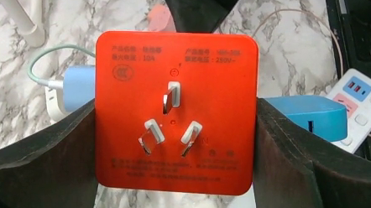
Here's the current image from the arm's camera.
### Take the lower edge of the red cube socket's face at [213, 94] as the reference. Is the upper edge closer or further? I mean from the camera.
Closer.

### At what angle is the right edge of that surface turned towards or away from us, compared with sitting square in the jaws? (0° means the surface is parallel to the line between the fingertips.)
4 degrees towards.

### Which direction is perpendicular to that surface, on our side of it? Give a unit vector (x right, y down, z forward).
[-0.10, 0.17, -0.98]

